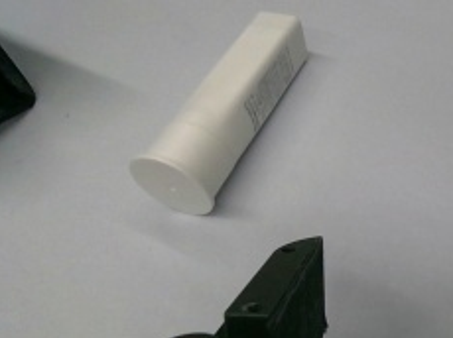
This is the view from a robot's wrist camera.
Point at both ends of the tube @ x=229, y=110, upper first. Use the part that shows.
x=296, y=17 and x=162, y=203
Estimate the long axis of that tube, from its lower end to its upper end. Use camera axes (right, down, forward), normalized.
[0.45, -0.73, 0.51]
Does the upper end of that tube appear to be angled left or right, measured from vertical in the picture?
Right
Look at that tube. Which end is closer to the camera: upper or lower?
Lower
